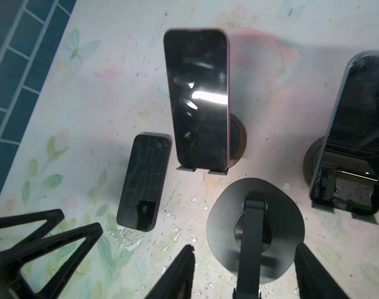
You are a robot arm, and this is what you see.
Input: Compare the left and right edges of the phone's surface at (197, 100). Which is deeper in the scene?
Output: The left edge.
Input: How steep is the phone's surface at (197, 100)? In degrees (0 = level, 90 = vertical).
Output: 34°.
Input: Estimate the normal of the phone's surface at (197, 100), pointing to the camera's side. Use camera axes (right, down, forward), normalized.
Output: (-0.45, 0.36, -0.82)
